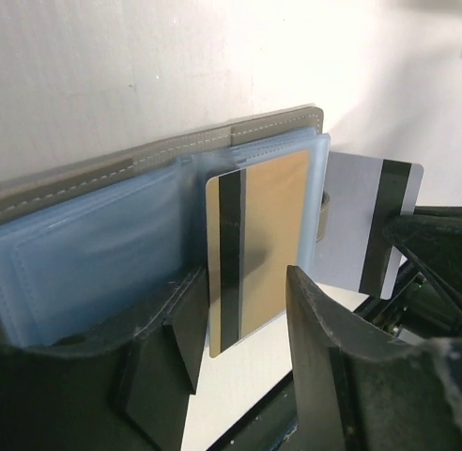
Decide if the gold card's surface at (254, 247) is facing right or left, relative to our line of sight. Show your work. Normal (right, down, forward): [0.63, 0.38, -0.68]
Result: Right
